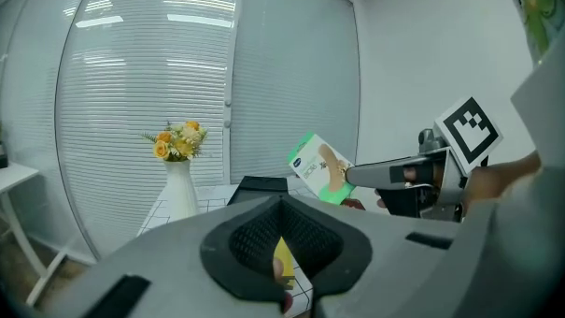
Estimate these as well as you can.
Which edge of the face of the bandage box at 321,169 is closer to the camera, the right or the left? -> Right.
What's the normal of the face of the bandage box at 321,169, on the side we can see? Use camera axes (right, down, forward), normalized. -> (-0.45, -0.20, -0.87)
